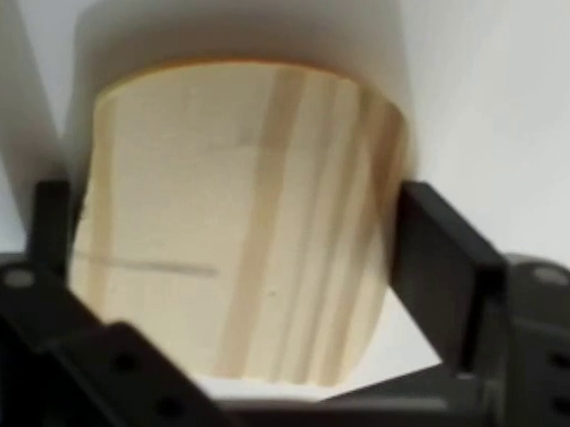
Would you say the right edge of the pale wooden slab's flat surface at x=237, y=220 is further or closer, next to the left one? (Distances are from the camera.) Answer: Further
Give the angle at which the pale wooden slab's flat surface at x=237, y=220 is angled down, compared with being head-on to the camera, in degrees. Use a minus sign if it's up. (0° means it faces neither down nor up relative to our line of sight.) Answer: 25
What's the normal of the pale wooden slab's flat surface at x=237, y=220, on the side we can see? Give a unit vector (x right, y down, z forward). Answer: x=0.25, y=0.40, z=-0.88
